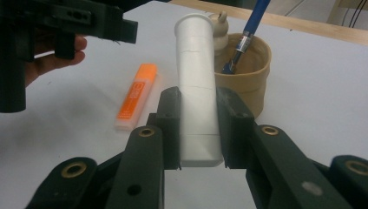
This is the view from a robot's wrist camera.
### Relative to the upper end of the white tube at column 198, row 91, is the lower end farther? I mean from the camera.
No

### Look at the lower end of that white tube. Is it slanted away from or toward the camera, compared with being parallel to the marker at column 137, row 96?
Away

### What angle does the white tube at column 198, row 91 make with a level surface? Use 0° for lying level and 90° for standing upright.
19°

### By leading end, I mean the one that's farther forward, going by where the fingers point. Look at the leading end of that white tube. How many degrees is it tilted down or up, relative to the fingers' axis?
Up by 46°

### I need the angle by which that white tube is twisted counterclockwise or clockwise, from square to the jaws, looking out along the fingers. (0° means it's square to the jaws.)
Counterclockwise by 1°

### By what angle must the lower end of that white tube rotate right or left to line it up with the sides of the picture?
Turn it left by 3°

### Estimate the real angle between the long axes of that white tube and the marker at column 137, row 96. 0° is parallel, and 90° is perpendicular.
18°

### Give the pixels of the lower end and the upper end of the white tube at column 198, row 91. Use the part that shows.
column 201, row 166 and column 194, row 14

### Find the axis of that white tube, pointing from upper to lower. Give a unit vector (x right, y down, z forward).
x=0.01, y=0.90, z=-0.43

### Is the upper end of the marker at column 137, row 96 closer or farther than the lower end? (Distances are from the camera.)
Farther

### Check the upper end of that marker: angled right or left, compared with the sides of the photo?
Right

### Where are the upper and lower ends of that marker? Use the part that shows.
column 151, row 62 and column 122, row 130

